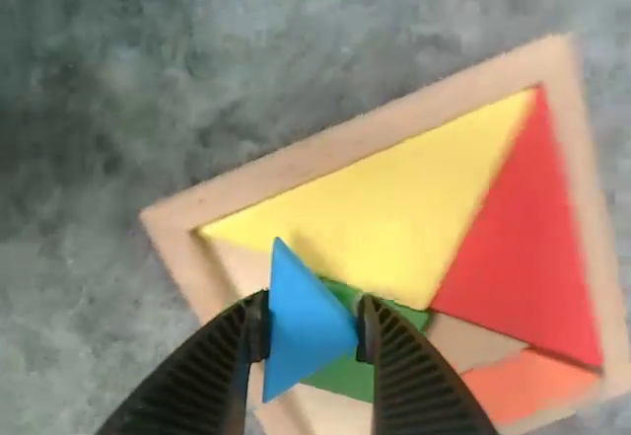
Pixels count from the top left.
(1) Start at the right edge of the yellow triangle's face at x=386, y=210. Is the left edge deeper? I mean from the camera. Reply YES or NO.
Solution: NO
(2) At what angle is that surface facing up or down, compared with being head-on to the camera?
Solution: 16 degrees down
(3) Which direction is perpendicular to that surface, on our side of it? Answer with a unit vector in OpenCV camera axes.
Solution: x=0.10, y=0.28, z=-0.96
